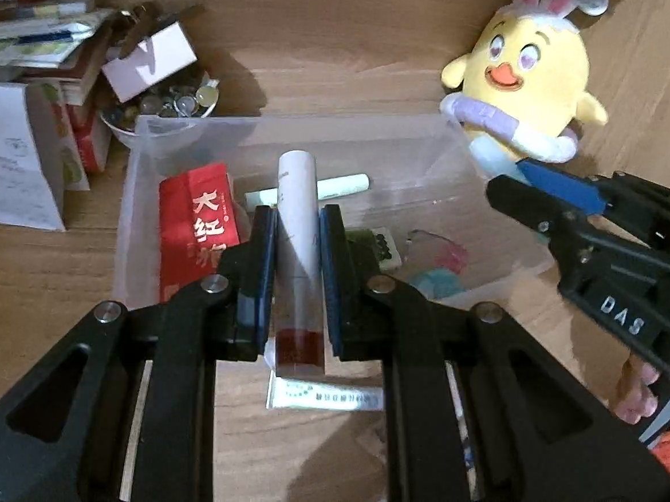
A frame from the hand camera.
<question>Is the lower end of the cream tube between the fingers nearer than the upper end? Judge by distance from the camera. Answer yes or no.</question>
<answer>yes</answer>
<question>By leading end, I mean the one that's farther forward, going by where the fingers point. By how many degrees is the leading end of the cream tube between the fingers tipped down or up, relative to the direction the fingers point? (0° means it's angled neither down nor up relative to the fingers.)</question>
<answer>29° up</answer>
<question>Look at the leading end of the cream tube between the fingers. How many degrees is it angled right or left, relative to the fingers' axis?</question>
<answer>0°</answer>
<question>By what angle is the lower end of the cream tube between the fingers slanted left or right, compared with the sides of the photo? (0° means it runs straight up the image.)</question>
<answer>1° right</answer>
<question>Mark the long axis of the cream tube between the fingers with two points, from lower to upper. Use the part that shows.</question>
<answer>[300, 376] and [297, 150]</answer>
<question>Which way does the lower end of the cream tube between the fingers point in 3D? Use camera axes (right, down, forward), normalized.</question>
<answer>x=0.07, y=0.90, z=-0.43</answer>
